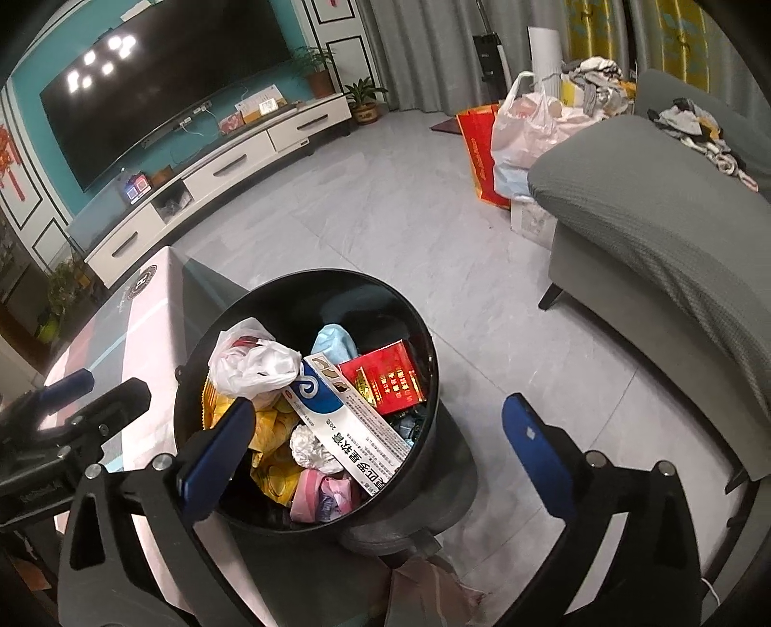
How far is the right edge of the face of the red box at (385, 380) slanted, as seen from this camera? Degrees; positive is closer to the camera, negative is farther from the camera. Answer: 14
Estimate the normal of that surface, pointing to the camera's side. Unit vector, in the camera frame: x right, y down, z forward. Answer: [-0.25, -0.13, -0.96]
